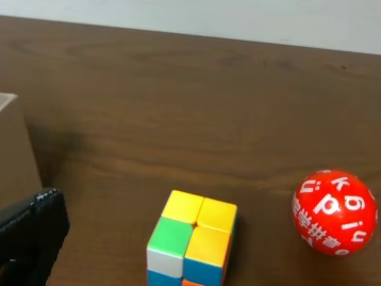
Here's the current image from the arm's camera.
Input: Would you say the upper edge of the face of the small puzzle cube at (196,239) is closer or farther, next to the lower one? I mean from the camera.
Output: farther
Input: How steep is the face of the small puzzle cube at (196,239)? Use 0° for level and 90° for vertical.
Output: 2°
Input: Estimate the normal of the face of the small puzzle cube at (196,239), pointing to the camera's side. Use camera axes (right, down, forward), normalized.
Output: [0.02, -0.77, -0.63]
